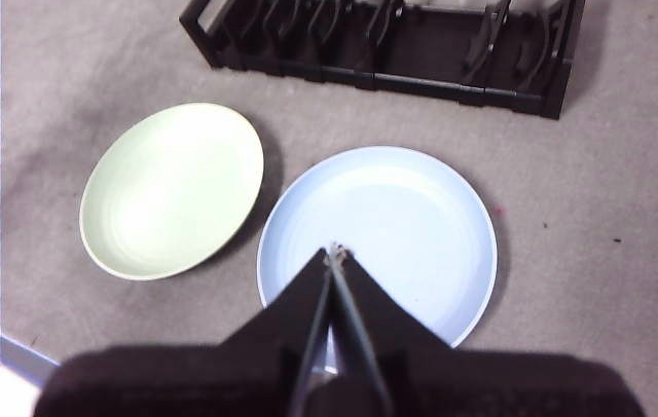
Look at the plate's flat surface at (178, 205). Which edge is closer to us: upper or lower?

lower

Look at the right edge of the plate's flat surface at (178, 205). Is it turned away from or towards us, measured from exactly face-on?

towards

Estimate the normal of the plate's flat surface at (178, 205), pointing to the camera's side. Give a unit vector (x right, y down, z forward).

x=-0.24, y=-0.41, z=-0.88

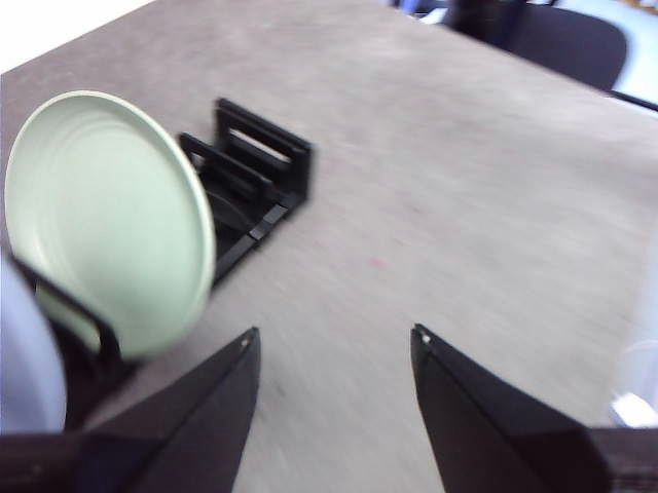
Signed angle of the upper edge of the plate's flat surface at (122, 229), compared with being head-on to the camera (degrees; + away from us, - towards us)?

-12

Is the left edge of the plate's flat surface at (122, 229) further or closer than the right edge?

further

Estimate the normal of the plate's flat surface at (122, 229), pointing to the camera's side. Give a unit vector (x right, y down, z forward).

x=-0.34, y=0.18, z=-0.92

